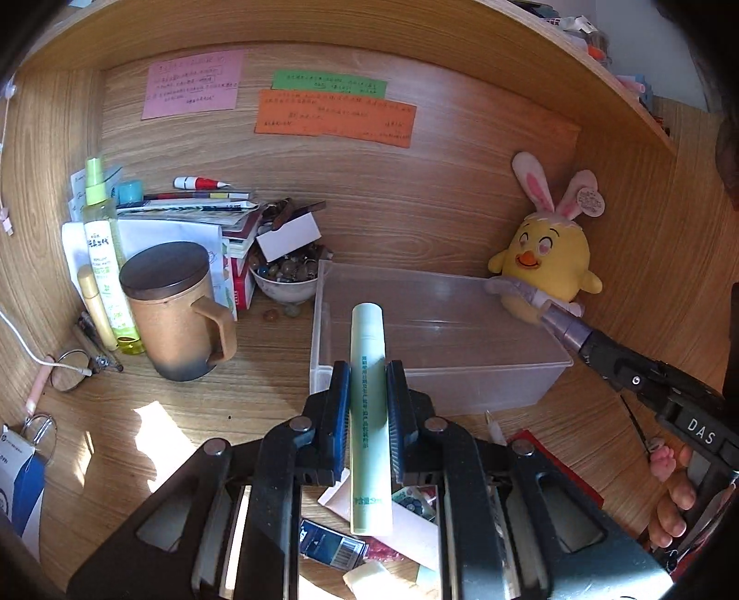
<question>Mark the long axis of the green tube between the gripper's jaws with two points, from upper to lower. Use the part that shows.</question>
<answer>column 368, row 303 and column 372, row 535</answer>
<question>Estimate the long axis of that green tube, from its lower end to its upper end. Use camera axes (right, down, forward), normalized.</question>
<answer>(-0.01, -0.78, 0.62)</answer>
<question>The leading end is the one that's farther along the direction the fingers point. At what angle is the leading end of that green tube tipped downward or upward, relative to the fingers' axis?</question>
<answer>36 degrees up</answer>
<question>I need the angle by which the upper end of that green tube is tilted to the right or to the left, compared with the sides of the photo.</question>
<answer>1 degree left</answer>
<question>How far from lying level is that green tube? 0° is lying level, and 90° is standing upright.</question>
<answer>16 degrees</answer>
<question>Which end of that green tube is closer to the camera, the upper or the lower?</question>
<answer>lower</answer>
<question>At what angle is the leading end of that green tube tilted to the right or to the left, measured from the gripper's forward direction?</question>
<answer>1 degree left</answer>
